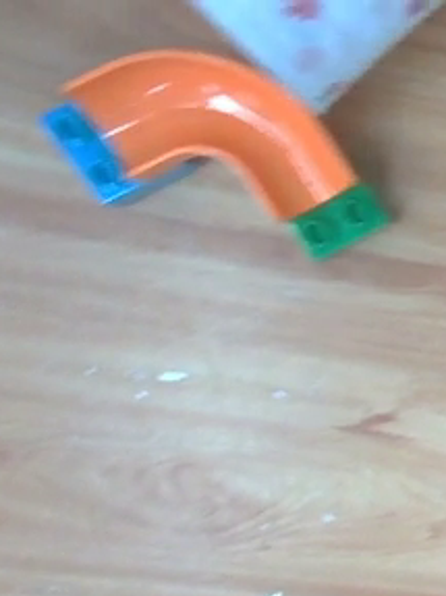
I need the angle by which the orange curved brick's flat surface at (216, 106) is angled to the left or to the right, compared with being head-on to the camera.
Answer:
Left by 18 degrees
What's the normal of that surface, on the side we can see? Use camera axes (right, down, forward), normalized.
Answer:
[-0.30, 0.26, -0.92]
